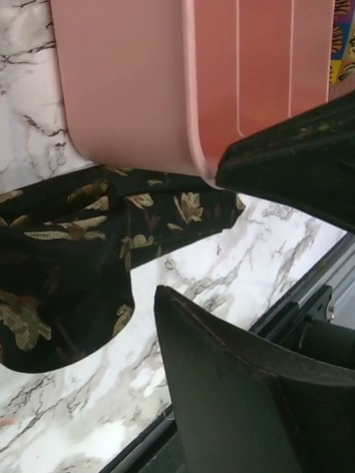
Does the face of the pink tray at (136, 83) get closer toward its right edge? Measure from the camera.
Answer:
yes
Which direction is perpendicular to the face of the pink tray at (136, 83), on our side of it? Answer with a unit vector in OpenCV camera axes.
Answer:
x=-0.65, y=0.31, z=-0.69
